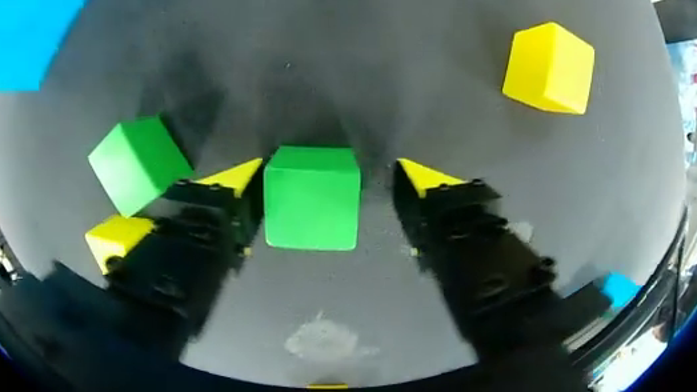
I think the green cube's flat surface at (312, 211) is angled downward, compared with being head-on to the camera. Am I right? Yes
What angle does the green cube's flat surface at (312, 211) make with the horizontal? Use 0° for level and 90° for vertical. 2°
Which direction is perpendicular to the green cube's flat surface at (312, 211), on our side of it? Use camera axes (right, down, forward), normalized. (0.06, 0.38, -0.92)
